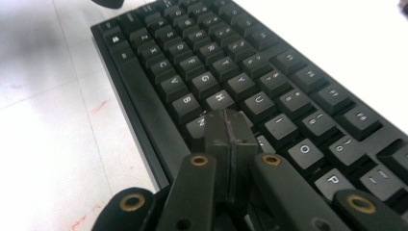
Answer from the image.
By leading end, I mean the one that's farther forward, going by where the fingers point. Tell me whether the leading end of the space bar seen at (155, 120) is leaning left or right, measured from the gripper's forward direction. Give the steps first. Ends: upper (125, 63); lower (183, 175)
Axis, lower to upper (right, down, forward): x=-0.49, y=-0.72, z=0.49
Fingers: x=-0.01, y=-0.31, z=0.95
Result: Left.
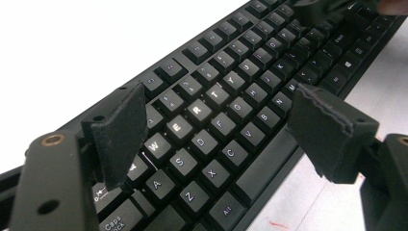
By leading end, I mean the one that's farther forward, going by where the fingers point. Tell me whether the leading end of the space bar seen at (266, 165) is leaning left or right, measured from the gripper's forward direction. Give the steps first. Ends: upper (293, 132); lower (239, 199)
Axis, lower to upper (right, down, forward): x=0.69, y=-0.61, z=0.39
Fingers: x=0.00, y=-0.30, z=0.95
Result: Right.
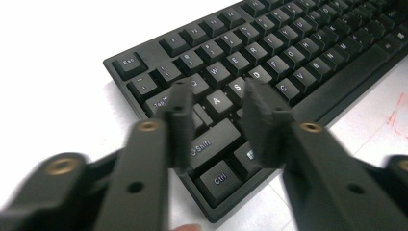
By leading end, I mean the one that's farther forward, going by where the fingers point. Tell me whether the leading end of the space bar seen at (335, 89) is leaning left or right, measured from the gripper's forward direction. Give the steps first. Ends: right (382, 50); left (297, 121)
Axis, left to right (right, down, forward): x=0.78, y=-0.51, z=0.35
Fingers: x=0.00, y=-0.30, z=0.95
Result: Right.
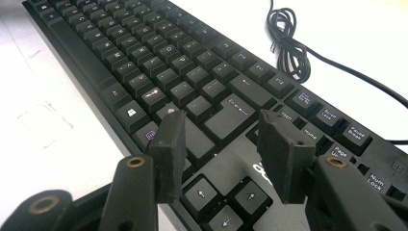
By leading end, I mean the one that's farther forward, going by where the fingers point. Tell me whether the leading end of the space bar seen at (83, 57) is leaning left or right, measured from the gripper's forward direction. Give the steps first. Ends: upper (56, 22); lower (106, 87)
Axis, lower to upper (right, down, forward): x=-0.65, y=-0.62, z=0.44
Fingers: x=-0.01, y=-0.31, z=0.95
Result: Left.
